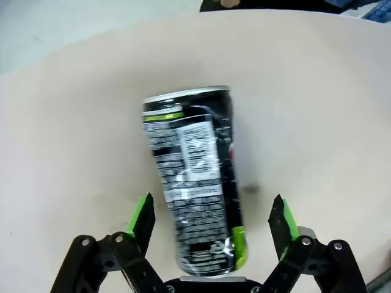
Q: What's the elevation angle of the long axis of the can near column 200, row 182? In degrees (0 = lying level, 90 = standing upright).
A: 1°
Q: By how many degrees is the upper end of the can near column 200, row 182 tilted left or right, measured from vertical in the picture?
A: 9° left
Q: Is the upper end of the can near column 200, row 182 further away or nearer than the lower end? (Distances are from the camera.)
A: nearer
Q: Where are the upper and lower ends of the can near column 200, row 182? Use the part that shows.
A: column 186, row 90 and column 214, row 275
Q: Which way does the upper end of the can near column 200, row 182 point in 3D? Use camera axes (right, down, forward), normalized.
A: x=-0.15, y=-0.98, z=-0.14
